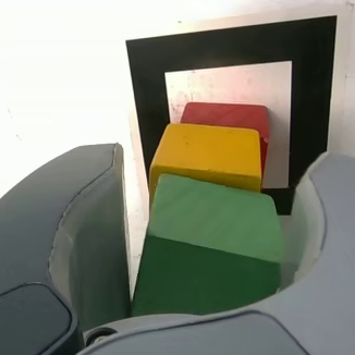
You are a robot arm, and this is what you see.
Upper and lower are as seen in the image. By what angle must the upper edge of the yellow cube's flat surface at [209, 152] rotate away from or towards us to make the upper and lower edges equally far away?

turn it towards us by 62°

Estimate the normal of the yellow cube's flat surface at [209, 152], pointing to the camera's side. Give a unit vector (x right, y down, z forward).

x=0.03, y=-0.85, z=-0.52

